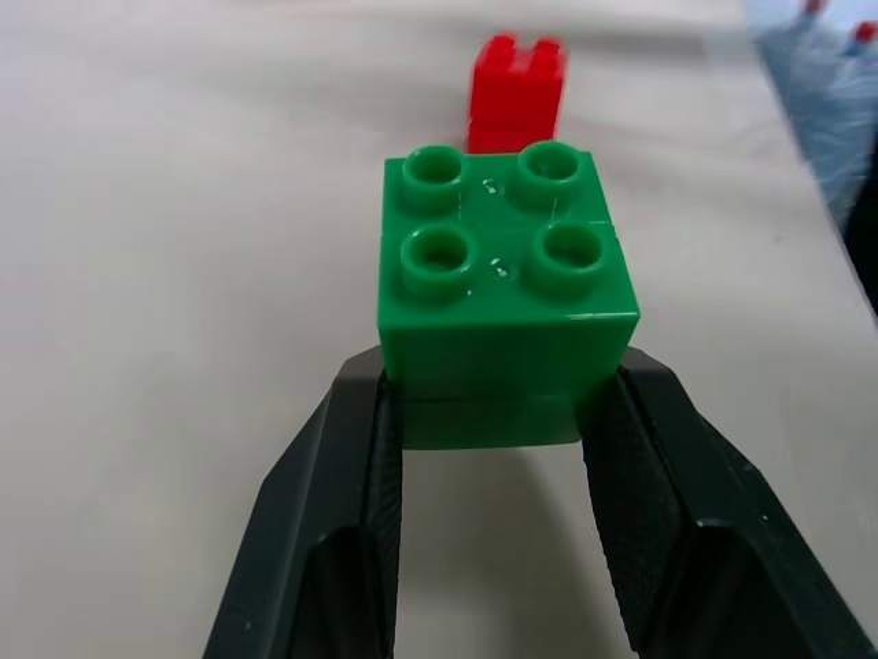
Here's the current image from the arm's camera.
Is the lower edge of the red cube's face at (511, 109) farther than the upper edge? yes
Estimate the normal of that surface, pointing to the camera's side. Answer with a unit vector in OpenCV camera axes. x=-0.15, y=0.63, z=-0.76
